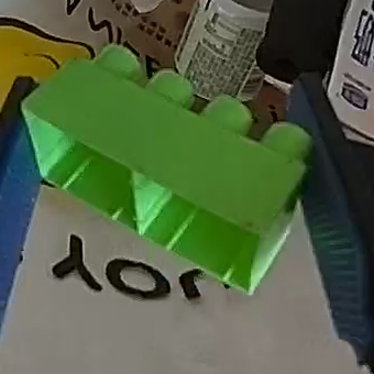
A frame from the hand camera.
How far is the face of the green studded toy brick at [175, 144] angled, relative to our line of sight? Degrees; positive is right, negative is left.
-3
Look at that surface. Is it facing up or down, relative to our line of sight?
up
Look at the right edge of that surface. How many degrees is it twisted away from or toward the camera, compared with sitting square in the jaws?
4 degrees toward the camera
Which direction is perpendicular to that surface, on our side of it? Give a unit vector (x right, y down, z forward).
x=-0.03, y=-0.41, z=-0.91
